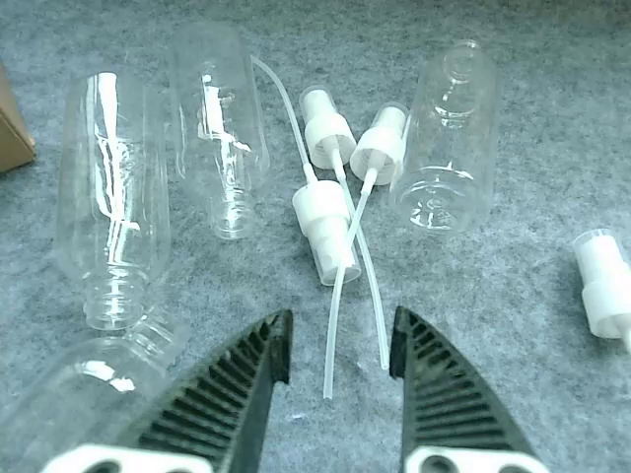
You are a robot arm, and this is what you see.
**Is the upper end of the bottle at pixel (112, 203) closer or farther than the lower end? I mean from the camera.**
farther

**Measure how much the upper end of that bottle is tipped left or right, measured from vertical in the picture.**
right by 1°

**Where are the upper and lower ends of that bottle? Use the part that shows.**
(114, 73) and (110, 330)

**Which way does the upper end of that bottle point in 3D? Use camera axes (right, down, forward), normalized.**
x=-0.15, y=-0.92, z=0.35

